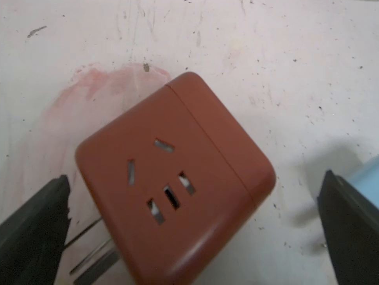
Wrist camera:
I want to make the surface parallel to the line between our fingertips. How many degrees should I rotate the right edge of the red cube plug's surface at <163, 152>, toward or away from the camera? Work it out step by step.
Normal (right, down, forward): (0.09, -0.27, -0.96)
Line between the fingertips: (1.00, 0.00, -0.03)
Result: turn it 6° toward the camera

